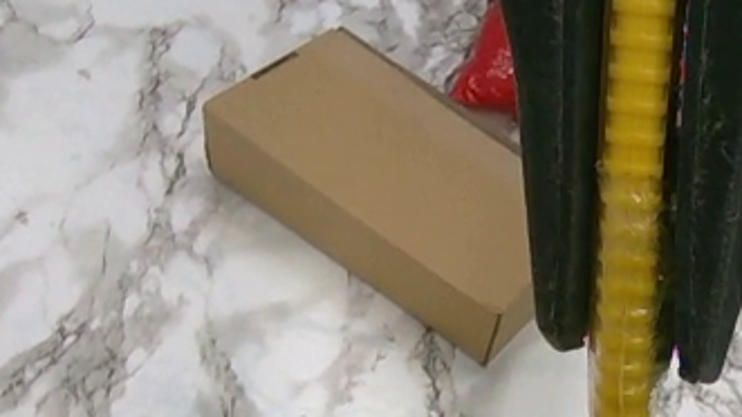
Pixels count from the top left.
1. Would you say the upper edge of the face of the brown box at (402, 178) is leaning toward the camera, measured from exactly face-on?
no
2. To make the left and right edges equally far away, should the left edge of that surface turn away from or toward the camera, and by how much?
turn it away from the camera by 7°
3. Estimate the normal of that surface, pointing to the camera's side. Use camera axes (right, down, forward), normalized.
x=0.06, y=-0.63, z=-0.77
